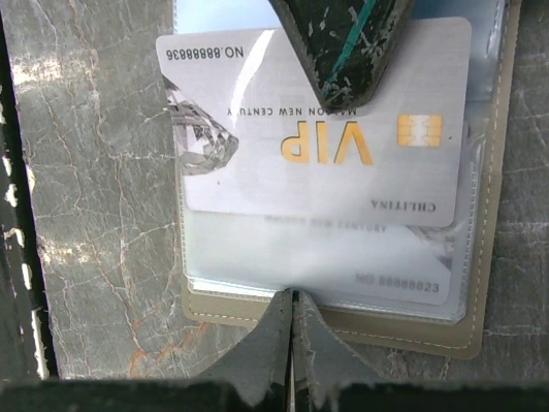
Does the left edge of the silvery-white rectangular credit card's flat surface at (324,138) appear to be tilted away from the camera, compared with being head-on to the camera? Yes
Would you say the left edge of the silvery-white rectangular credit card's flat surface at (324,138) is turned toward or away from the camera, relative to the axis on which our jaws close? Away from the camera
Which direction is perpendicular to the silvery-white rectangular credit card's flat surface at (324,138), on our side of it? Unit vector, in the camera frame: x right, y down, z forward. (-0.29, 0.14, -0.95)
